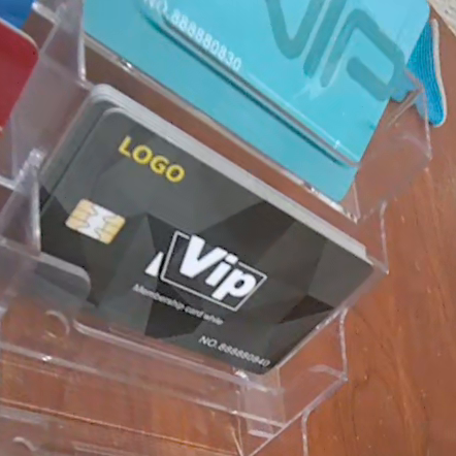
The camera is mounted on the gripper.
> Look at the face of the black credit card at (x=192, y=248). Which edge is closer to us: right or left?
The left edge
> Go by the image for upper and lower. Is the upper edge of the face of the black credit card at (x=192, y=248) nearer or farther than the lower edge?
Nearer
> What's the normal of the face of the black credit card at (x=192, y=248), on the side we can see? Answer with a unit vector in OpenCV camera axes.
(0.19, 0.69, -0.70)
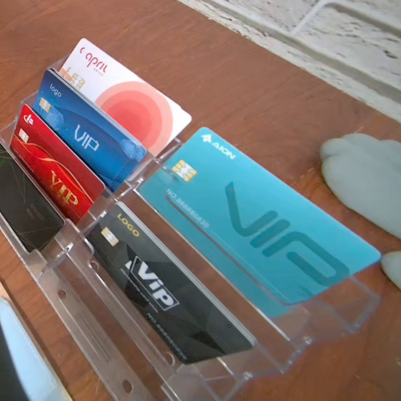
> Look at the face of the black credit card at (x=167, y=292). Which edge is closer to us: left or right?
The right edge
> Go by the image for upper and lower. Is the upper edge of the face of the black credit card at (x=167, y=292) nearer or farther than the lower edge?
Nearer
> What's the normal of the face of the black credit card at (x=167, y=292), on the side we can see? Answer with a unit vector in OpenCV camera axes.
(-0.41, 0.42, -0.81)
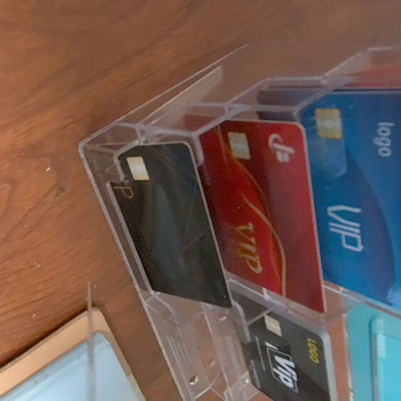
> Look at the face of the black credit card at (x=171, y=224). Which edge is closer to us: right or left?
The right edge
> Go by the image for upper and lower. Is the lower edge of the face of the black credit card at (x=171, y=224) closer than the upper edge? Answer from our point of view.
No
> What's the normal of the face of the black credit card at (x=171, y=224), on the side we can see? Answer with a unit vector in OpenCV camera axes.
(-0.37, 0.56, -0.74)
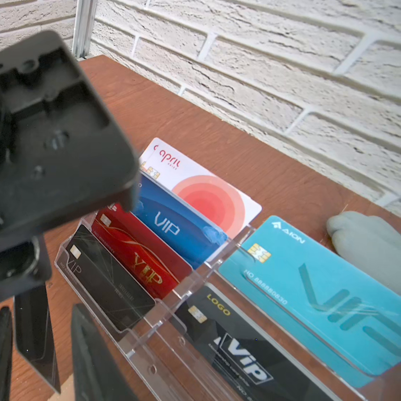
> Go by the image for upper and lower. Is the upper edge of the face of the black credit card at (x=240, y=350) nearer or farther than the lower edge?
Nearer
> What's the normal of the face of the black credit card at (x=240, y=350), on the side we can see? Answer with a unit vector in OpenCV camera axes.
(-0.34, 0.31, -0.89)
